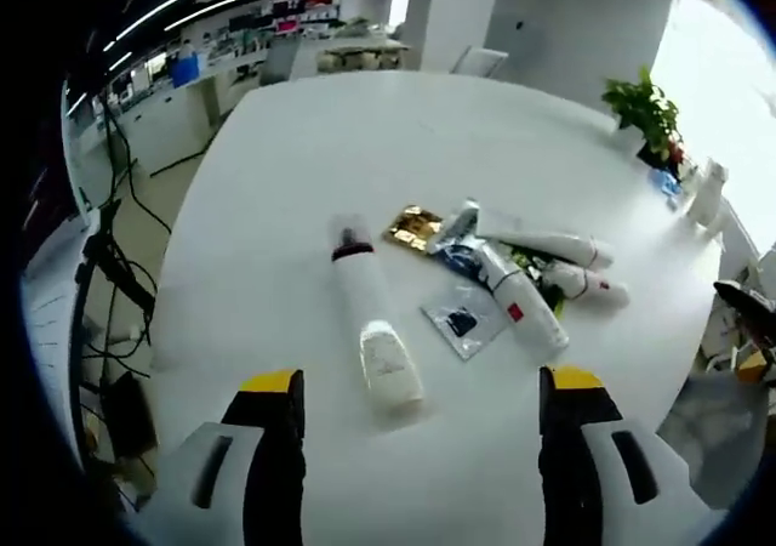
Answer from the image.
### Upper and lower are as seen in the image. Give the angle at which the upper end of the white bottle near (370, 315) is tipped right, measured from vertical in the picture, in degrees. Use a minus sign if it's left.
-17

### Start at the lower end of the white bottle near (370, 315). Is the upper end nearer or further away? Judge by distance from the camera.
further away

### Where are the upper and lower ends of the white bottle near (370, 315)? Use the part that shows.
(343, 215) and (404, 411)

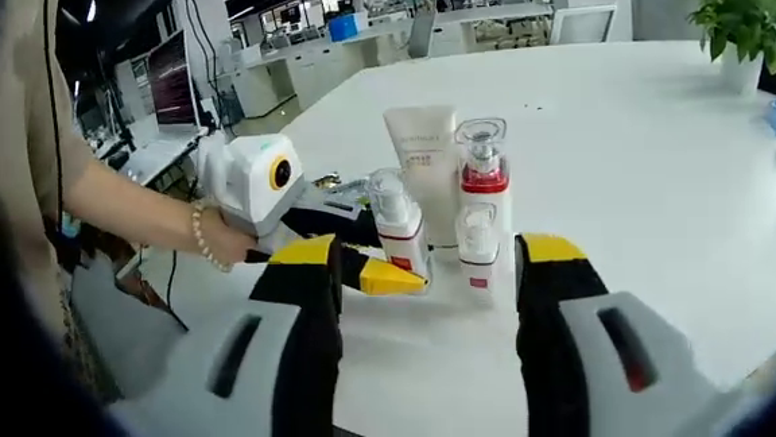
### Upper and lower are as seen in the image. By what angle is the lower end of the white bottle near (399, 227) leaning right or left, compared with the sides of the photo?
20° right

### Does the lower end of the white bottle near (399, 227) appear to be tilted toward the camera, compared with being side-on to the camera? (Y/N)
N

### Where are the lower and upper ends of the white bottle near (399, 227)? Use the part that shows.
(420, 282) and (378, 170)

